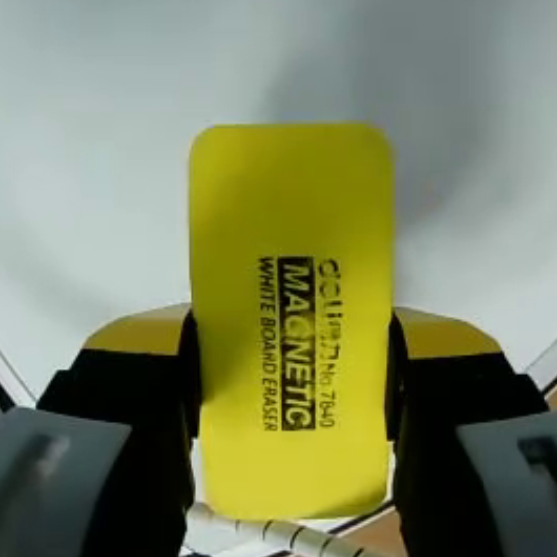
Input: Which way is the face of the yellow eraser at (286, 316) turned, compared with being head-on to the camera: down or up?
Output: Down.
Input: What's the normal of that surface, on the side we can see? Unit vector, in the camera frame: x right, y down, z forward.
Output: [-0.01, 0.13, -0.99]
